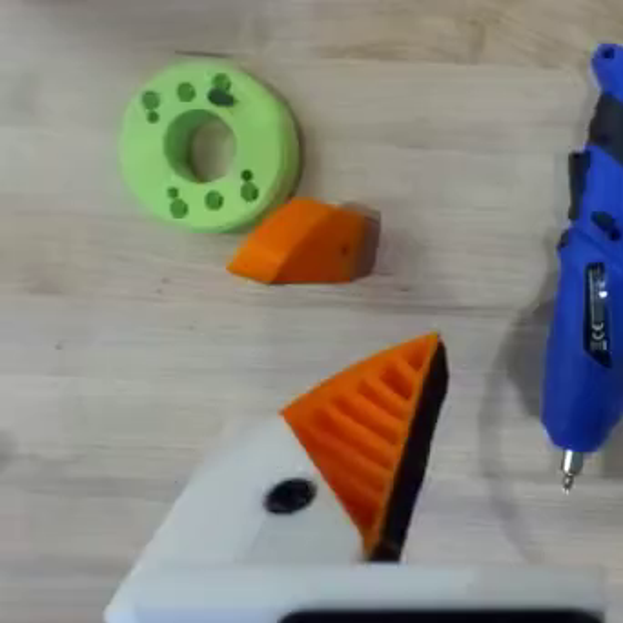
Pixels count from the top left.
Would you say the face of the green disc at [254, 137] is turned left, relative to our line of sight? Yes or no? Yes
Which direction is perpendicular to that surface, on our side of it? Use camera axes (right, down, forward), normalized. (-0.40, 0.05, -0.91)
